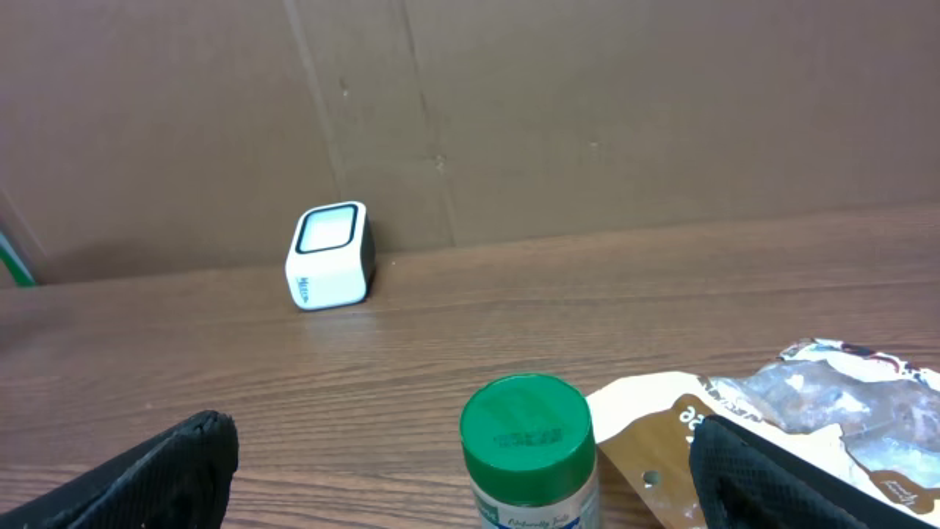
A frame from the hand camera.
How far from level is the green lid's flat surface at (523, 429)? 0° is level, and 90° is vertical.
5°.

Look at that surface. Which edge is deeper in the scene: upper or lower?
Upper.

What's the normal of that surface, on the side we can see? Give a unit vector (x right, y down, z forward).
x=-0.15, y=-0.85, z=-0.50

